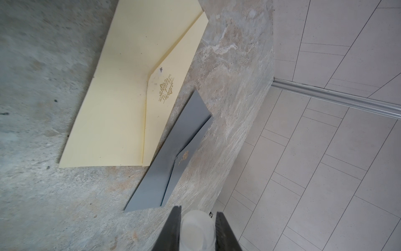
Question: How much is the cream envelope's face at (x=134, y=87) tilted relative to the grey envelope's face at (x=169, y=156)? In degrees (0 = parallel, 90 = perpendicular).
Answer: 1 degree.

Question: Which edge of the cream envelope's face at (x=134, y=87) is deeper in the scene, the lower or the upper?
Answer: Lower.

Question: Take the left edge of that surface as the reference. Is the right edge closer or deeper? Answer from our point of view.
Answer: Deeper.

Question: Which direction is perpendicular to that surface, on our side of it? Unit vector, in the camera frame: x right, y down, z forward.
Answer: [0.77, 0.37, -0.51]

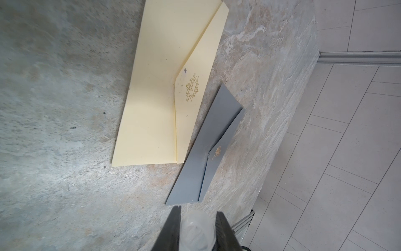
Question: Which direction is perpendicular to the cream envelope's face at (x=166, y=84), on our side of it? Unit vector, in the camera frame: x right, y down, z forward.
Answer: [0.67, 0.31, -0.68]

